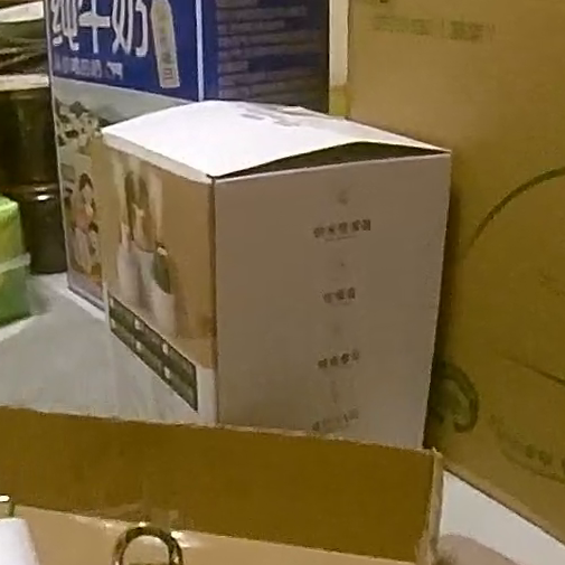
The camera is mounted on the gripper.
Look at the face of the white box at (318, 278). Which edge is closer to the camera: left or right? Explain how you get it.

Normal (right, down, forward): [0.54, 0.30, -0.79]
Result: Left

